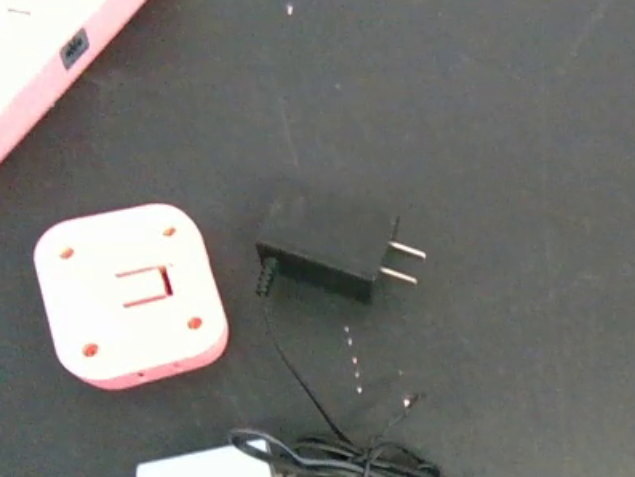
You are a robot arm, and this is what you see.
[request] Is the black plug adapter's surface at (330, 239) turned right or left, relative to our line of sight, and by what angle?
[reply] 1 deg left
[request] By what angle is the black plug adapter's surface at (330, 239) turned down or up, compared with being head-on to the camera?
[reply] 27 deg up
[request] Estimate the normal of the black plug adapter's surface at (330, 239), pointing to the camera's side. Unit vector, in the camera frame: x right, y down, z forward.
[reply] (-0.03, -0.45, -0.89)
